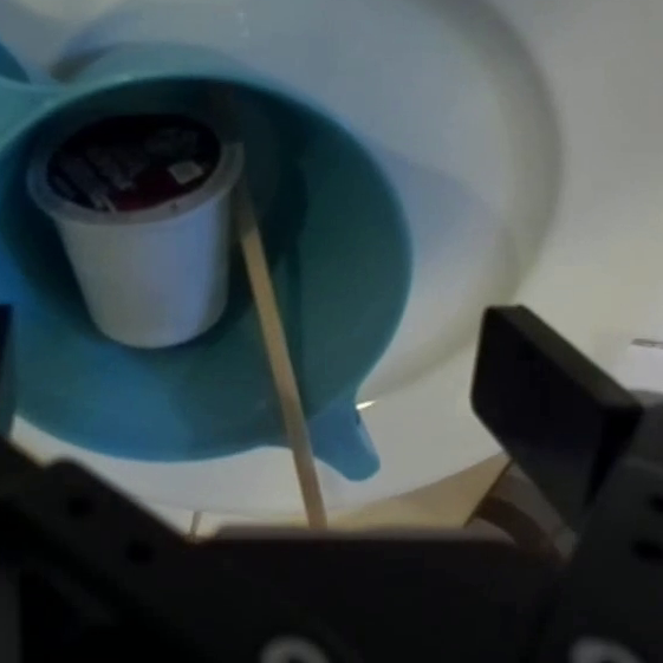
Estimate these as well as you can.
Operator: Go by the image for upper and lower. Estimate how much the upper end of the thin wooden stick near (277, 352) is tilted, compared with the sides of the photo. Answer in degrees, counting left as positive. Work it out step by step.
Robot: Ends: upper (238, 185); lower (320, 530)
Result: 13
